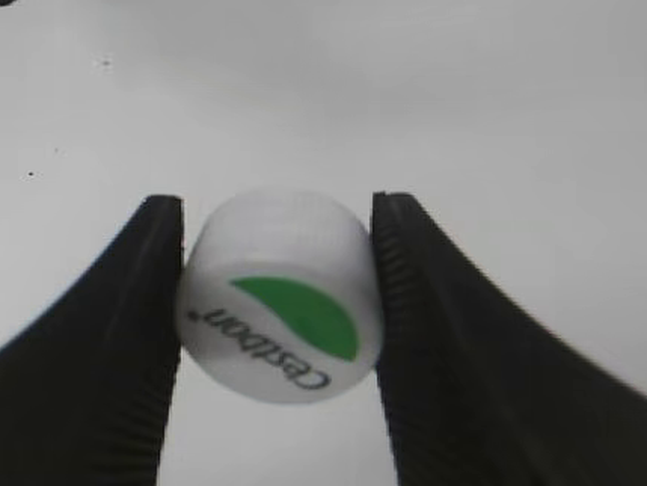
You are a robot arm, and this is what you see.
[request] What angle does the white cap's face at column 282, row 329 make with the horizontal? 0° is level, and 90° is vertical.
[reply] 25°
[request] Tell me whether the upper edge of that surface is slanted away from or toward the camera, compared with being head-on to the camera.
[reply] toward
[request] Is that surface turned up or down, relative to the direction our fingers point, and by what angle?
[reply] 2° down
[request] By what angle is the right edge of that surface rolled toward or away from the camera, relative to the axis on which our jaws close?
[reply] 8° toward
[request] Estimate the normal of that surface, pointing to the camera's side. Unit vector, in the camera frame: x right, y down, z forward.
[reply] (-0.06, 0.61, -0.79)
